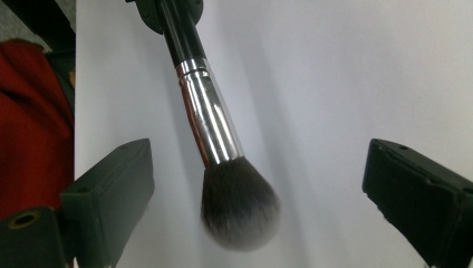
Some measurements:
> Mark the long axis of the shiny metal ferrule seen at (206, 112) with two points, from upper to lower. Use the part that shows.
(189, 59) and (223, 162)
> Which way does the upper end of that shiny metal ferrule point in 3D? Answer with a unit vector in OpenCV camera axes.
x=-0.32, y=-0.94, z=0.14
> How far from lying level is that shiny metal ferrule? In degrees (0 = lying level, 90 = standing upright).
4°
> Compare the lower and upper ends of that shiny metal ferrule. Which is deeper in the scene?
the upper end
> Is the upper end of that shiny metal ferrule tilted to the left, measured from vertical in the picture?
yes
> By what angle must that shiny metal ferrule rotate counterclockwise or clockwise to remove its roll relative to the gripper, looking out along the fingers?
turn it clockwise by 21°
